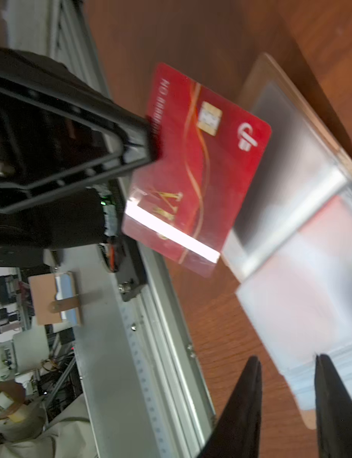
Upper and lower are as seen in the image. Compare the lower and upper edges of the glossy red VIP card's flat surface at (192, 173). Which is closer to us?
upper
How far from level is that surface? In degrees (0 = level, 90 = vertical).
27 degrees
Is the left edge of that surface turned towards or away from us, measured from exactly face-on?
away
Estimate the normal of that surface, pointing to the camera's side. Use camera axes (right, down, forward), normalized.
[-0.57, 0.34, -0.75]
